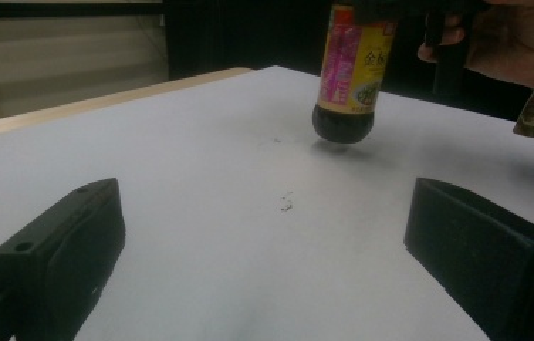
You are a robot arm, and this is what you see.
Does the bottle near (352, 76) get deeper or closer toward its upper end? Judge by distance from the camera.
Closer.
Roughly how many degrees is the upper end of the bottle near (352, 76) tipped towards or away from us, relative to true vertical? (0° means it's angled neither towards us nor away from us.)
Away from us by 3 degrees.
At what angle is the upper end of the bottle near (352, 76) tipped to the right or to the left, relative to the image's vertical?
To the right by 13 degrees.
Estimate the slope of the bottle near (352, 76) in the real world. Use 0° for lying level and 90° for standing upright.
86 degrees.
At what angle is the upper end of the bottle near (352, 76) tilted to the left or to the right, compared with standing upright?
To the left by 2 degrees.
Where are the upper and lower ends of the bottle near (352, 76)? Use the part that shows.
(369, 2) and (337, 142)
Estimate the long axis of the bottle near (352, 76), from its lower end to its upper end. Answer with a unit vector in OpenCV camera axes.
(0.10, -0.88, -0.47)
